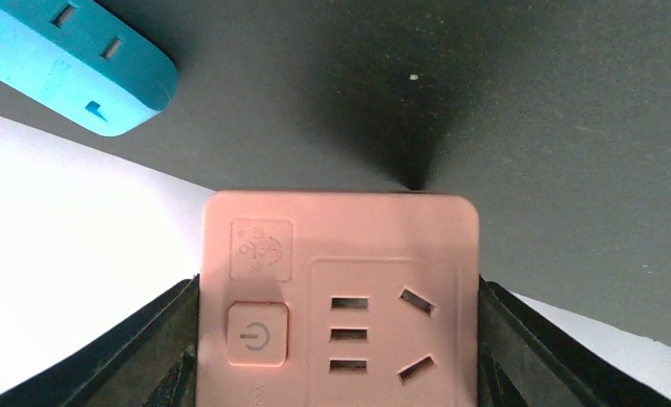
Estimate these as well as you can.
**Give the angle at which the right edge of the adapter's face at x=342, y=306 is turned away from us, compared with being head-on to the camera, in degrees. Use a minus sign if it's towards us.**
0

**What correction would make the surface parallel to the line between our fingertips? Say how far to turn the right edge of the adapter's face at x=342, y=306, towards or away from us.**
0°

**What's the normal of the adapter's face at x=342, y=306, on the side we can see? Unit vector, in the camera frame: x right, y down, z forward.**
x=-0.01, y=-0.04, z=-1.00

